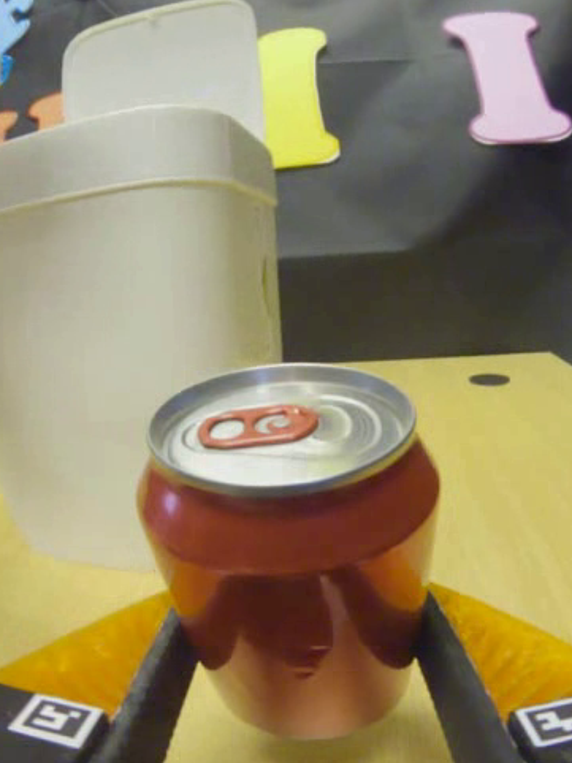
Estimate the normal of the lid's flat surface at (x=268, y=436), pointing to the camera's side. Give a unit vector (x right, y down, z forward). [-0.09, -0.85, -0.52]
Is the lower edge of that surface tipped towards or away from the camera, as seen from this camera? Towards the camera.
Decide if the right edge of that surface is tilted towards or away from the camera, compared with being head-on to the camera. Towards the camera.
